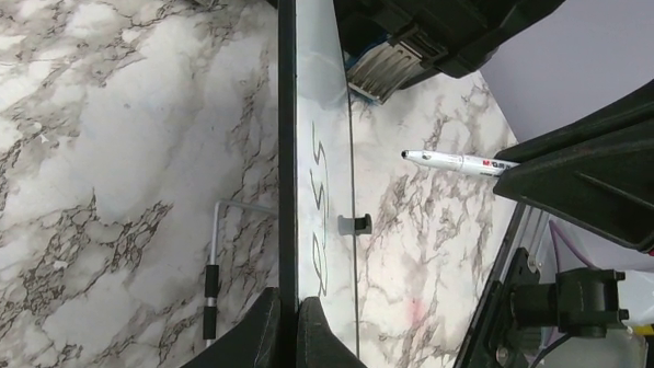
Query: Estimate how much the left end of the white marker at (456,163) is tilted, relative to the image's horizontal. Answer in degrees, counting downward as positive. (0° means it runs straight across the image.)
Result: -8
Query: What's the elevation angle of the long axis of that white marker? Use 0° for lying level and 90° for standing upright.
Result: 35 deg
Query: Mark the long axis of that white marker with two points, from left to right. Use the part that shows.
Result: (401,155) and (516,171)
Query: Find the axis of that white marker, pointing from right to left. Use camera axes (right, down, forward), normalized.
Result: [-0.99, -0.14, -0.05]
